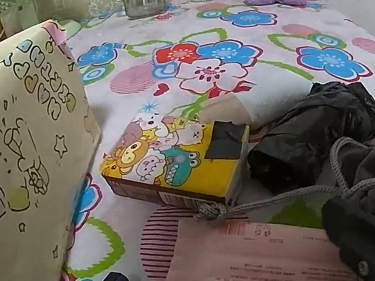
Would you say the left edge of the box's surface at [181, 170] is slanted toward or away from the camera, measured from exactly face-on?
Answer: away
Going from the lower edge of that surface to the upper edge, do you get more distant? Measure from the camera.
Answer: yep
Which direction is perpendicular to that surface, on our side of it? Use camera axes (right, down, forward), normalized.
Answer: [-0.18, -0.73, -0.66]
